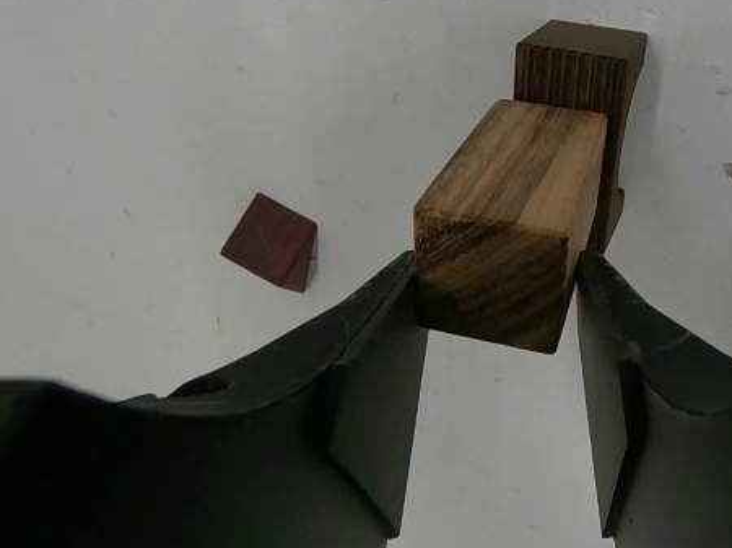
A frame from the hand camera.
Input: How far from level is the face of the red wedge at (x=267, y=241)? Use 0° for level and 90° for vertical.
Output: 41°
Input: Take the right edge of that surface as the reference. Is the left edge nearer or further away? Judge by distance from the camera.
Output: further away
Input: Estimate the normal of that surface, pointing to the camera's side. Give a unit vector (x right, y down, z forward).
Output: (-0.29, -0.07, -0.95)
